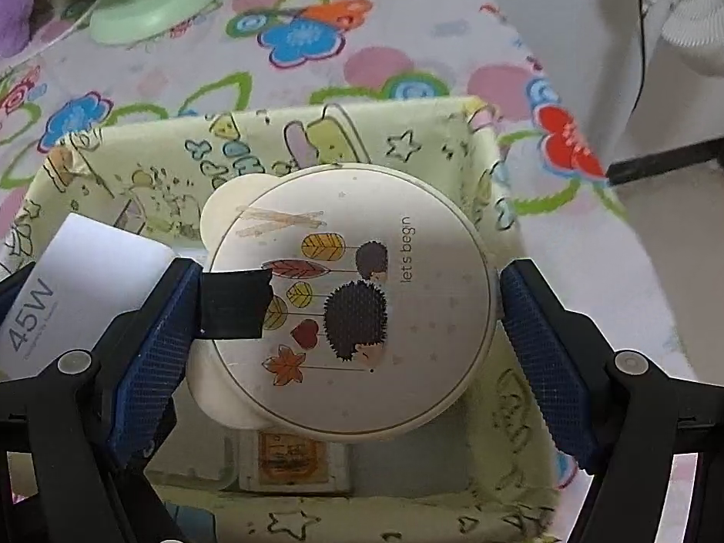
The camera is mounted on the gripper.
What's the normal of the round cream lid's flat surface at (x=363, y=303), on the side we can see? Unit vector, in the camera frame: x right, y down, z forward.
(0.01, -0.33, -0.94)
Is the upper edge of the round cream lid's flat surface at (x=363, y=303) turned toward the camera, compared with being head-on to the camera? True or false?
False.
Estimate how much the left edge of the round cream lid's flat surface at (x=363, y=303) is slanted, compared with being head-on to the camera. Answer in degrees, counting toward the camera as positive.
1
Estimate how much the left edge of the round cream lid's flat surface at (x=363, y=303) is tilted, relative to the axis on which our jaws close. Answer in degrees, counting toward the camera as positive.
-1
